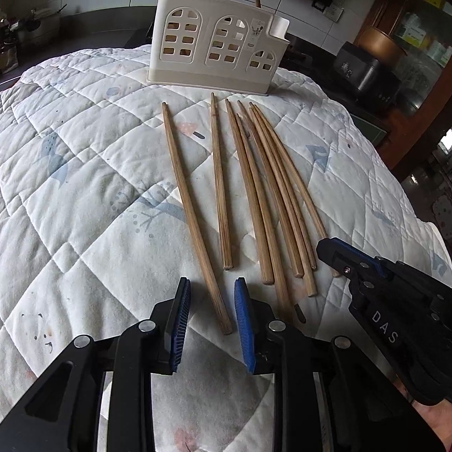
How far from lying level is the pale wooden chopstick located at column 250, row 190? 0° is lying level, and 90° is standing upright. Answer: 0°
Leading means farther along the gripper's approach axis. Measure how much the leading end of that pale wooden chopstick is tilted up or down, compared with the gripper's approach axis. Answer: up by 45°
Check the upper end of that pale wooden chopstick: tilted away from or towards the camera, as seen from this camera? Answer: away from the camera
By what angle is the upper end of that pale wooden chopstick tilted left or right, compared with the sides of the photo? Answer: left by 13°
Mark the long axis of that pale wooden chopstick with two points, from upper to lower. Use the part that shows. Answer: column 226, row 98 and column 268, row 284
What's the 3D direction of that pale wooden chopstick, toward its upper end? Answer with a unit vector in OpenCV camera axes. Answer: (-0.10, -0.86, 0.50)
